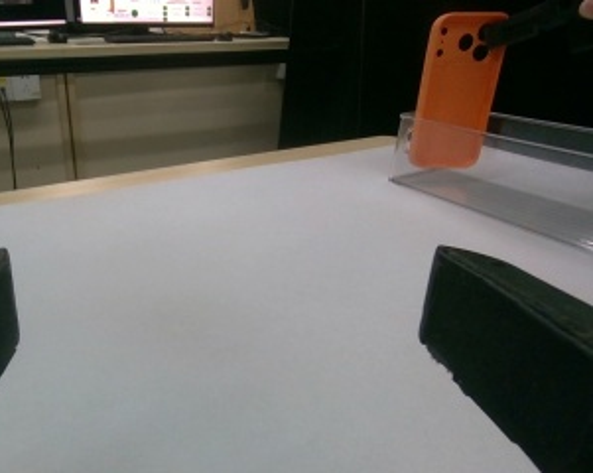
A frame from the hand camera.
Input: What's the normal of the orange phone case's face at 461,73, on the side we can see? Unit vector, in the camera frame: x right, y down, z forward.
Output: [0.14, 0.35, -0.92]
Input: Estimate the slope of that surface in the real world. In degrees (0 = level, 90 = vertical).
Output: 83 deg
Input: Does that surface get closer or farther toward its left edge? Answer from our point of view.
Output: closer
